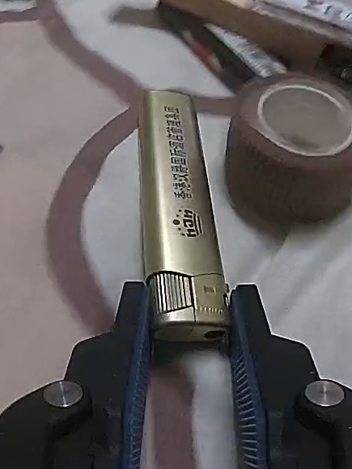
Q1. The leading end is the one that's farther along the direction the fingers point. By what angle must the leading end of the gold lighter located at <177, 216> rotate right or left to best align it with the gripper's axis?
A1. turn it 7° right

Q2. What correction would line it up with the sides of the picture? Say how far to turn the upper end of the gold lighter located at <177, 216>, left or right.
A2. turn it 6° right

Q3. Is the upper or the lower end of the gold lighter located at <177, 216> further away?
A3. the upper end

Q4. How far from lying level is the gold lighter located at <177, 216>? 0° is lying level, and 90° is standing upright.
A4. 0°

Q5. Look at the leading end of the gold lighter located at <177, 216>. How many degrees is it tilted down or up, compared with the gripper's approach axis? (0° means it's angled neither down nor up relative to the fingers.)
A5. 33° up

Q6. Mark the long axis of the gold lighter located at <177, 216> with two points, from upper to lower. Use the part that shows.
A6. <164, 88> and <192, 344>

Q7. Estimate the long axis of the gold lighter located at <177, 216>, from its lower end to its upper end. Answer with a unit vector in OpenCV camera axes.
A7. (-0.08, -0.81, 0.58)

